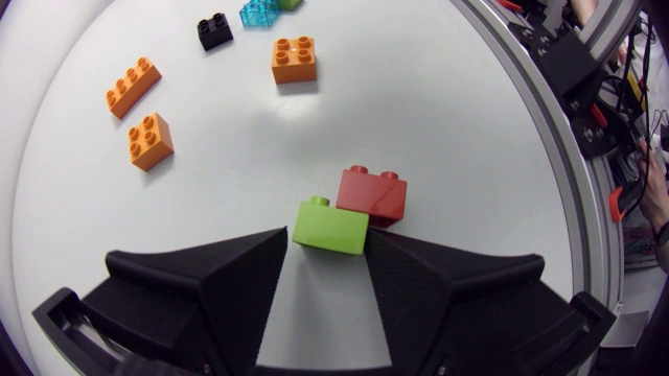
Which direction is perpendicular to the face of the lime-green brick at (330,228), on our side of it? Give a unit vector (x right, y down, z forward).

(0.01, -0.23, -0.97)

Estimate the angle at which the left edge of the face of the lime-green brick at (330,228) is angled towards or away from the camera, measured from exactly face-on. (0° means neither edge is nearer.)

0 degrees

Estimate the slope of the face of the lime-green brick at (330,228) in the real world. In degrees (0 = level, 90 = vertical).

4 degrees

